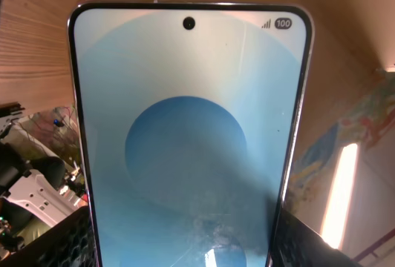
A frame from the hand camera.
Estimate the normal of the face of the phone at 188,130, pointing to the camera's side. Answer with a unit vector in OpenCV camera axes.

[0.04, 0.30, -0.95]

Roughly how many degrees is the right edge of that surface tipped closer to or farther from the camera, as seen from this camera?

0°

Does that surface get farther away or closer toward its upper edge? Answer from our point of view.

closer

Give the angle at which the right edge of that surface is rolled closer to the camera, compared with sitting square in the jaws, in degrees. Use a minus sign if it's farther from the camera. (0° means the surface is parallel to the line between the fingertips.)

1

